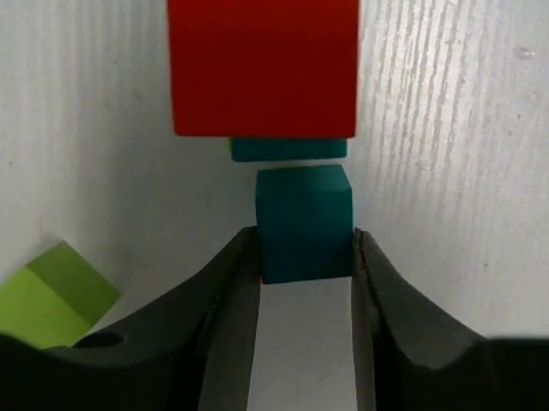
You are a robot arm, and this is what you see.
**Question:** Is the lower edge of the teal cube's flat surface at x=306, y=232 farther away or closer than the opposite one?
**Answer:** Farther away.

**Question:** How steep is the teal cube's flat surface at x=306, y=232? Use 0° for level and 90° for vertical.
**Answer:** 4°.

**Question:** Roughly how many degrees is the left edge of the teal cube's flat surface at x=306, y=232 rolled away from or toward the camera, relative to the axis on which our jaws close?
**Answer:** Toward the camera by 5°.

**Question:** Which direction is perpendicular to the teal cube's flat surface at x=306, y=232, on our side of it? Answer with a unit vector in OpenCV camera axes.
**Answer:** x=-0.02, y=0.23, z=-0.97

